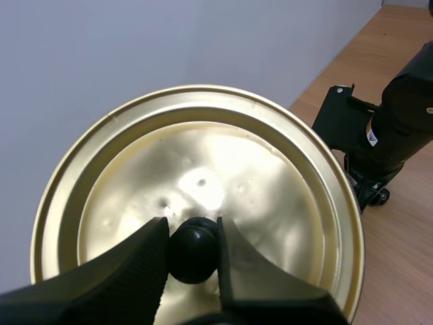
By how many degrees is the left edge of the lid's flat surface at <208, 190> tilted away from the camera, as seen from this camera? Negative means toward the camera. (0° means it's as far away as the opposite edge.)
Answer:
4
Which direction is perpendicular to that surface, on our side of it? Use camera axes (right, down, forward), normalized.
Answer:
(-0.04, -0.15, -0.99)
